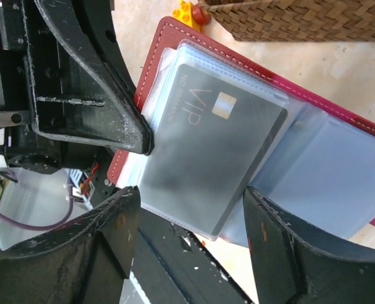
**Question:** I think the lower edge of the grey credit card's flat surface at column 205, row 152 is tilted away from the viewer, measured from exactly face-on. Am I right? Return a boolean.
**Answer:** True

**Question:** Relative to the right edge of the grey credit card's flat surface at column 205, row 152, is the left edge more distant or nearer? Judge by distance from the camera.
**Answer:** More distant

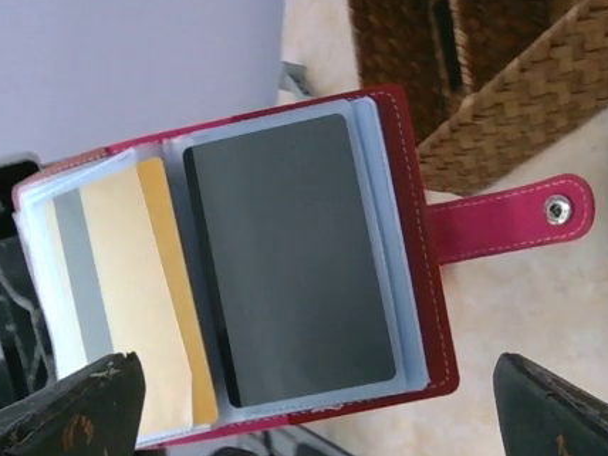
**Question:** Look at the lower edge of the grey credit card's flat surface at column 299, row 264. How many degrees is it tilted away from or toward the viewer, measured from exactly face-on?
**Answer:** 3 deg toward

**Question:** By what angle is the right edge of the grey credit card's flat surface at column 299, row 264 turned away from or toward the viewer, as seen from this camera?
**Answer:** 5 deg toward

